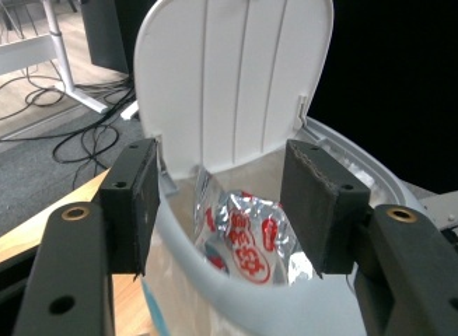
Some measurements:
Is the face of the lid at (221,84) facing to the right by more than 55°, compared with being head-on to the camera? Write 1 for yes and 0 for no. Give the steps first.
Normal (right, down, forward): (0.57, 0.55, -0.62)
Result: 0
